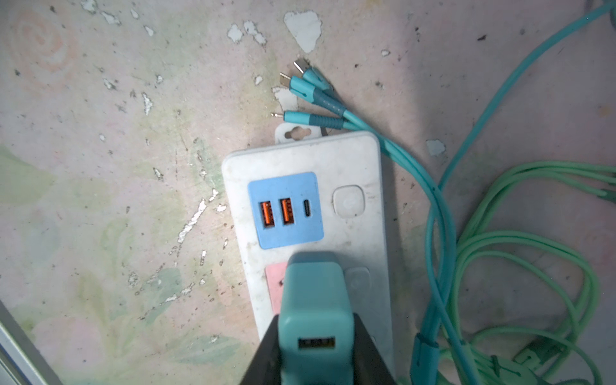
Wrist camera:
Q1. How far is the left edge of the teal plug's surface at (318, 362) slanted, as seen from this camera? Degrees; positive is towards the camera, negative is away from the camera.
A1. 5

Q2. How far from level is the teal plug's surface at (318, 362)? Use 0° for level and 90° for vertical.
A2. 3°

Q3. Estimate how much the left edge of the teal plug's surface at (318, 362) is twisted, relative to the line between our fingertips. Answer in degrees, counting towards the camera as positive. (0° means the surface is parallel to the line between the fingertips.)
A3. 2

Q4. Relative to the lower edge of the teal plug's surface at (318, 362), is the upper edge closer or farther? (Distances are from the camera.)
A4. closer

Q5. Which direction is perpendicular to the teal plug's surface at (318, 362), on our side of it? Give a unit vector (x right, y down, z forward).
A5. [0.02, 0.13, -0.99]

